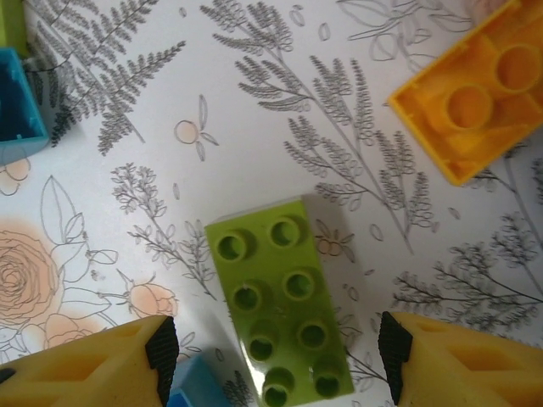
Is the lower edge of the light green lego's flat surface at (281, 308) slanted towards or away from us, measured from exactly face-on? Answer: Away from us
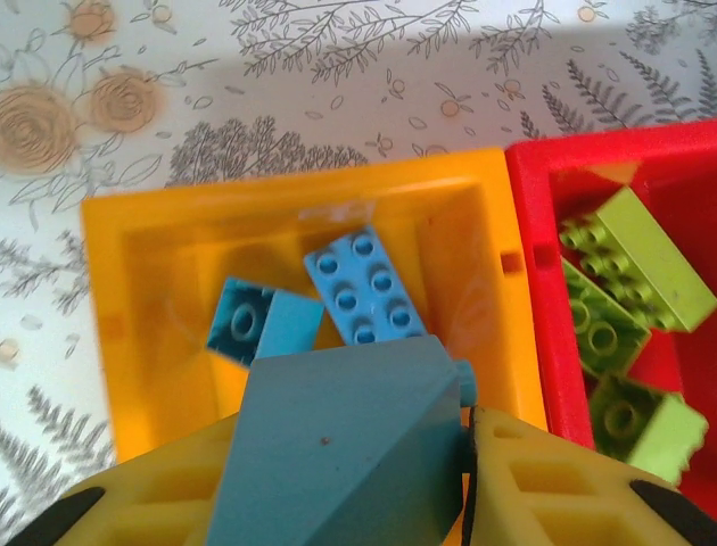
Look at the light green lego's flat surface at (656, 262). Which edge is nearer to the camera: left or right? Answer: The left edge
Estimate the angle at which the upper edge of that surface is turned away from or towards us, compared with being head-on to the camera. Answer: Away from us by 2°
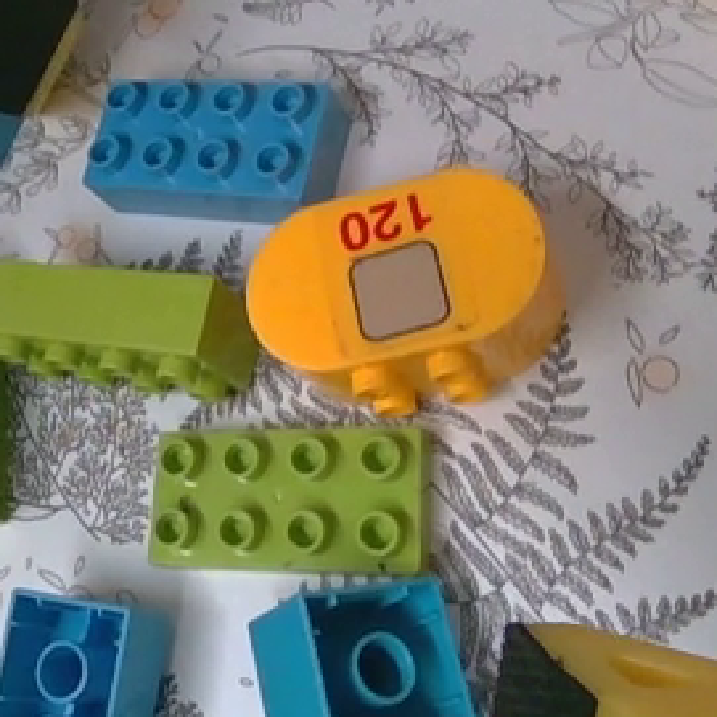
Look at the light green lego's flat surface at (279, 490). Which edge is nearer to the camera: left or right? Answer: The right edge
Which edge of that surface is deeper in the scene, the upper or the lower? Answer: The upper edge
